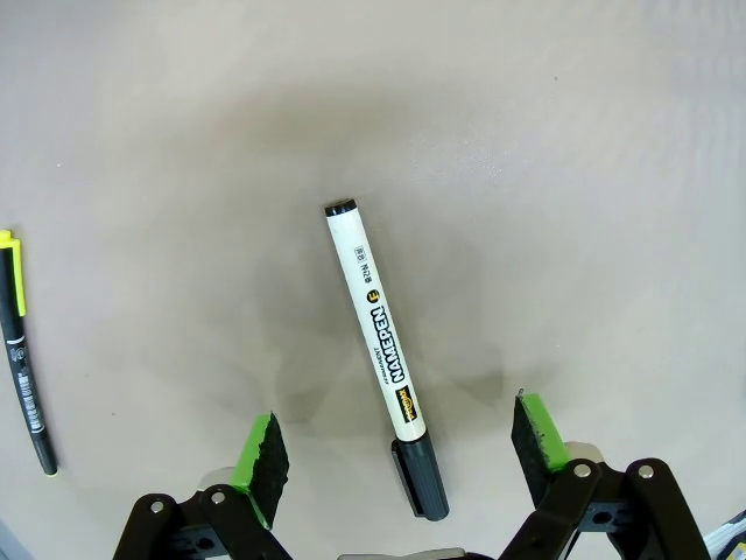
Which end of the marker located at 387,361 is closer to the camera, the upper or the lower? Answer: The upper end.
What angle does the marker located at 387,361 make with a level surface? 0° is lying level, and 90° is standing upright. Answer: 4 deg.
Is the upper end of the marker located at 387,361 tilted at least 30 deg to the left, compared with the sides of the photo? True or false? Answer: False.
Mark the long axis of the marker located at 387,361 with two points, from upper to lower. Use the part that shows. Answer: 341,201 and 434,521
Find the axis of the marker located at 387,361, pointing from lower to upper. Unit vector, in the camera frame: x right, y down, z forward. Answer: x=-0.27, y=-0.94, z=-0.23
